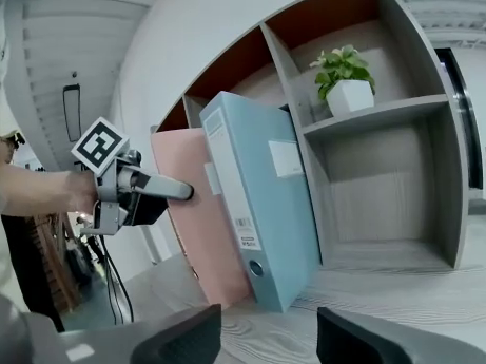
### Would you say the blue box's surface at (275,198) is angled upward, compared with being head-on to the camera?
yep

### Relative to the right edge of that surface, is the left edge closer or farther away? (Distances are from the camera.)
closer

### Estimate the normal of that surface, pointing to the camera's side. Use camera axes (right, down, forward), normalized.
x=0.61, y=-0.23, z=-0.76

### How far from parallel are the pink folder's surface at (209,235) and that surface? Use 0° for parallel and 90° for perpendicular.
14°

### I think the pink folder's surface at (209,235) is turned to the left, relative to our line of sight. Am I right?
nope

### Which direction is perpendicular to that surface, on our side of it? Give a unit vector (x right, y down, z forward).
x=0.41, y=-0.18, z=-0.89

